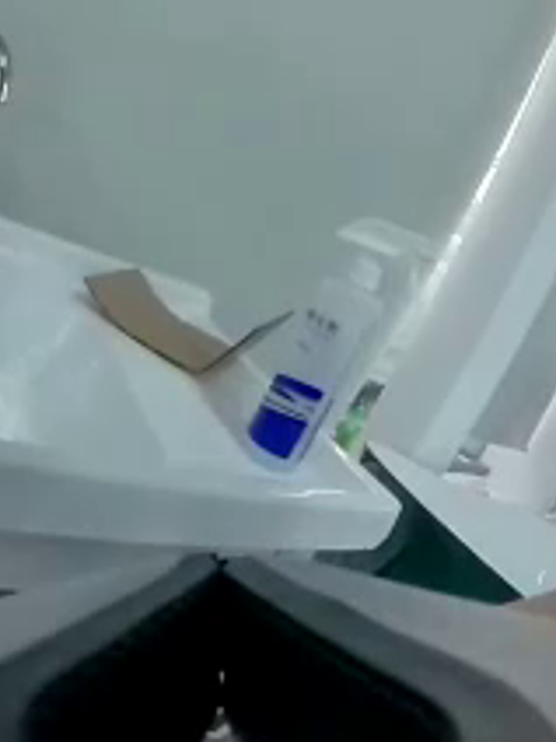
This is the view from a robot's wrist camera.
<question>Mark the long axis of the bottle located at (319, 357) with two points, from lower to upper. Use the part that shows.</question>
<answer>(265, 457) and (371, 256)</answer>
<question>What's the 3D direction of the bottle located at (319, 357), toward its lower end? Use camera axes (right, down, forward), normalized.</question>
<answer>x=-0.45, y=0.87, z=0.20</answer>
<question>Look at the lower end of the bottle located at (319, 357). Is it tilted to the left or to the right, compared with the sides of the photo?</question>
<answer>To the left</answer>
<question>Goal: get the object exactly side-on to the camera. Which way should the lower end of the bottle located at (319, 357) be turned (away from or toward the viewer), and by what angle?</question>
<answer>Turn it 8 deg toward the viewer</answer>
